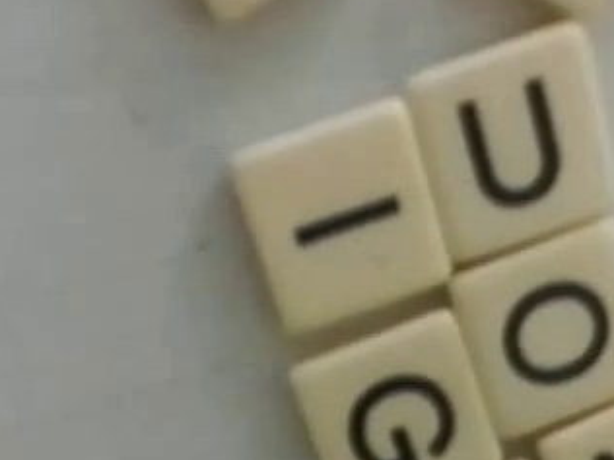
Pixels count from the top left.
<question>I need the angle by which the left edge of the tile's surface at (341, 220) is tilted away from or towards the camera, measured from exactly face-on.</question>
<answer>Towards the camera by 8°.</answer>
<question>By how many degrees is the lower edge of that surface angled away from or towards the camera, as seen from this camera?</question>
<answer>Away from the camera by 6°.</answer>
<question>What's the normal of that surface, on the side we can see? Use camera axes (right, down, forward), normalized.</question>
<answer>(0.11, 0.11, -0.99)</answer>
